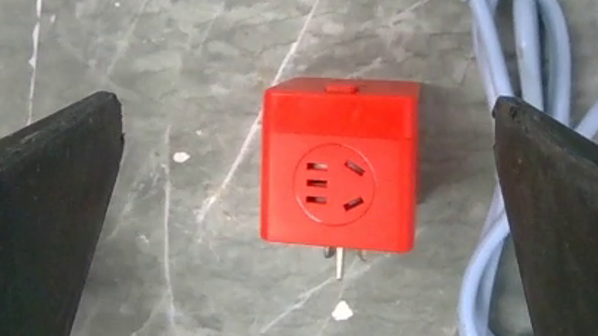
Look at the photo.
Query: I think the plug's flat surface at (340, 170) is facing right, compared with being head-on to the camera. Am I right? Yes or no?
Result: no
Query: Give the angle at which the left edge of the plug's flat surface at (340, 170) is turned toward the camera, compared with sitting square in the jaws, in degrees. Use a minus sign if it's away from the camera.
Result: -10
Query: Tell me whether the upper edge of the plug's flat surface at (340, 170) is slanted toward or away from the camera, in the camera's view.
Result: toward
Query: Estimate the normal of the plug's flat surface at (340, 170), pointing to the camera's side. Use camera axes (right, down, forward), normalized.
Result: (-0.23, 0.23, -0.95)
